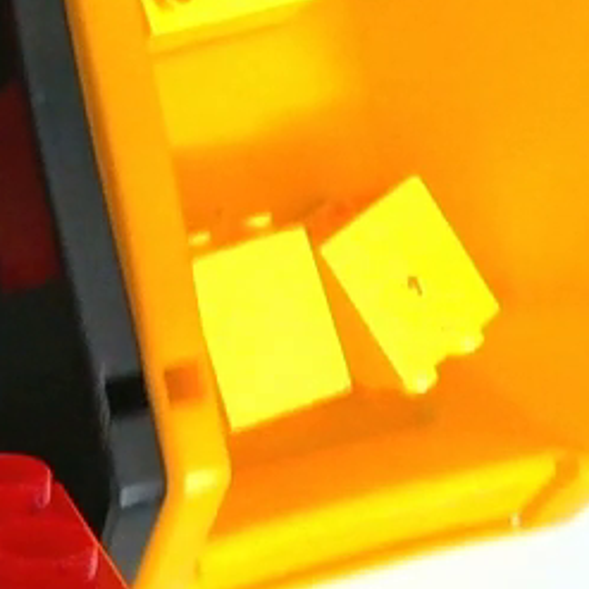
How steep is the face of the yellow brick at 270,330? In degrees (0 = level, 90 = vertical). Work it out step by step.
Normal (right, down, forward): x=0.56, y=-0.09, z=-0.83
Up: x=0.54, y=-0.08, z=-0.84
Result: 2 degrees
